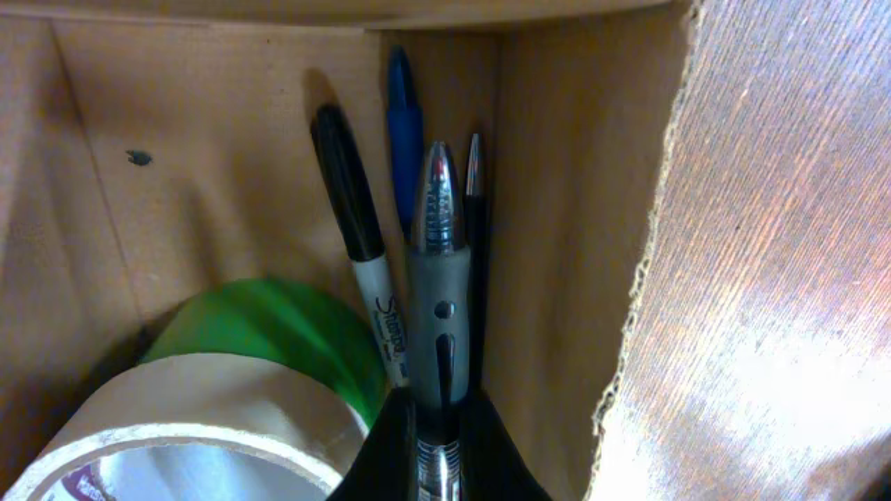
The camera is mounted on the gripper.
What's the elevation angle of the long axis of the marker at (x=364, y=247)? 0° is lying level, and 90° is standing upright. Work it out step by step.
Ends: upper (x=324, y=104); lower (x=404, y=385)
Axis, lower to upper (right, down, forward): [-0.21, -0.93, -0.30]
Up: [0.10, 0.42, -0.90]
Result: 8 deg
